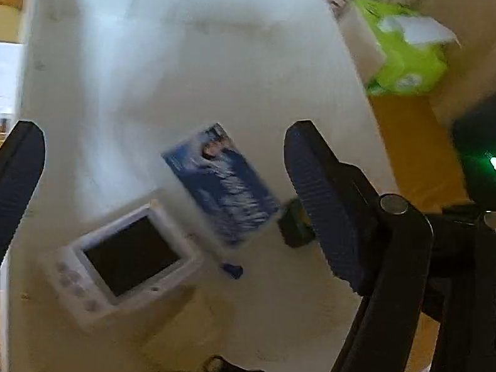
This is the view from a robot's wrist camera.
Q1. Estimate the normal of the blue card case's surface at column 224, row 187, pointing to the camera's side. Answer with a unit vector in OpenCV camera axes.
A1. (0.40, -0.31, -0.86)

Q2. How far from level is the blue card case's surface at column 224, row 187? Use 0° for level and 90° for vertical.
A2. 3°.

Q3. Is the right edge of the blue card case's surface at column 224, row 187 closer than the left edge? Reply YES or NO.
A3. NO

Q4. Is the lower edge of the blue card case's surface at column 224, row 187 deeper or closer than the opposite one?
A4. Closer.

